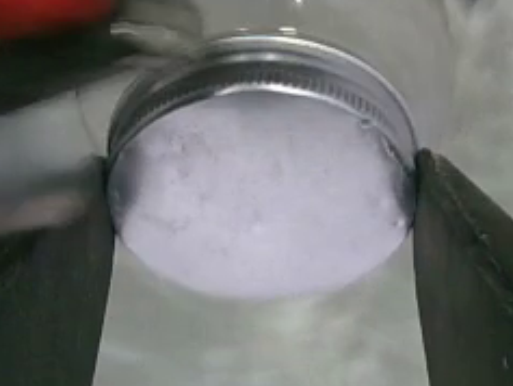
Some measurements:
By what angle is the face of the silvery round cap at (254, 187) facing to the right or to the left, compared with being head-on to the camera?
0°
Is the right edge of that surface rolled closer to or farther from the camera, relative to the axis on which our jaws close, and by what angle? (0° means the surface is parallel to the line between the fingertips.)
farther from the camera by 3°
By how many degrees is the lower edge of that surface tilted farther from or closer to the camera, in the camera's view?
farther from the camera by 40°
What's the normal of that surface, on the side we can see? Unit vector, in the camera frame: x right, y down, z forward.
(0.00, 0.65, -0.76)
